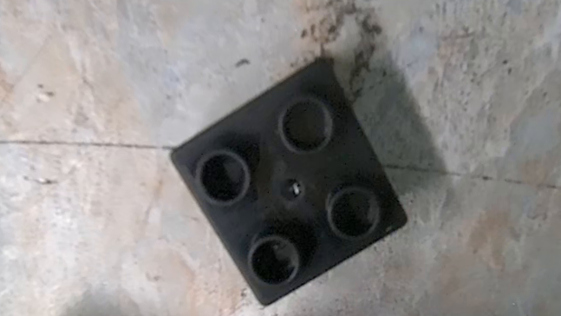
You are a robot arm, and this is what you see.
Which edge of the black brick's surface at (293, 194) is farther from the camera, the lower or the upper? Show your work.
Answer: Normal (right, down, forward): x=-0.05, y=0.18, z=-0.98
Result: lower
